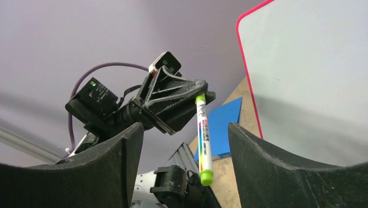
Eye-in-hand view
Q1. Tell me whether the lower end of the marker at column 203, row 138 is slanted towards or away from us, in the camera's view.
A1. Towards us.

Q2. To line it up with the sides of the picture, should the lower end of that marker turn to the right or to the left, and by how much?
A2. Turn it to the left by 4 deg.

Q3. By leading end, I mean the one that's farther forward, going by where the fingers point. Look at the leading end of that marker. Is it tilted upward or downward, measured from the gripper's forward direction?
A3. Downward.

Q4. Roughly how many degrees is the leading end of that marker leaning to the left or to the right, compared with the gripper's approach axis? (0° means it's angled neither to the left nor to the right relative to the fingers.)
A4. To the right by 1 deg.

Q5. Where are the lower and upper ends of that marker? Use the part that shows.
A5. column 207, row 185 and column 200, row 94

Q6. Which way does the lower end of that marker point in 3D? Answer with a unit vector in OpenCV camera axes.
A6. (-0.03, 0.56, -0.83)

